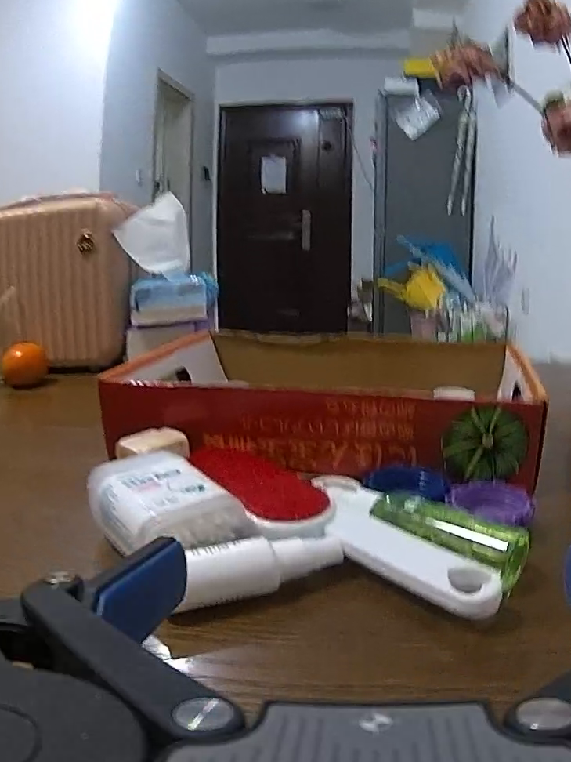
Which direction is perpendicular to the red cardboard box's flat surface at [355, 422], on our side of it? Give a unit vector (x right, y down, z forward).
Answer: [-0.25, 0.26, -0.93]
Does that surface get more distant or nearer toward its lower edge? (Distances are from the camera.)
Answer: more distant
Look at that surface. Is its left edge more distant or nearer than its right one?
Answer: more distant
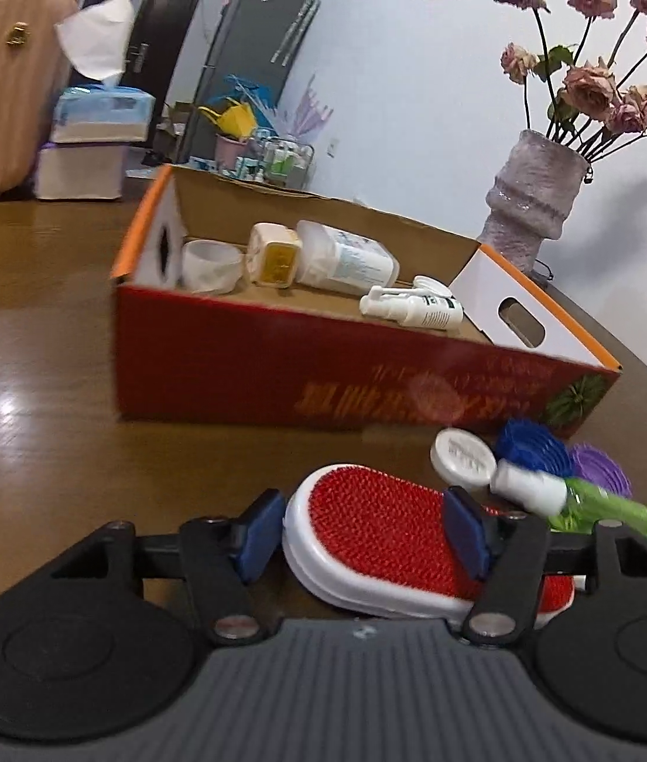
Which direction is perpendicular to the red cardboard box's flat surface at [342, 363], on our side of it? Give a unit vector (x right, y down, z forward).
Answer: [0.21, 0.67, -0.71]
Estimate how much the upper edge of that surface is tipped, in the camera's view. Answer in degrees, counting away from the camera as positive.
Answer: -42
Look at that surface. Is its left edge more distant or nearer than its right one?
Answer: nearer
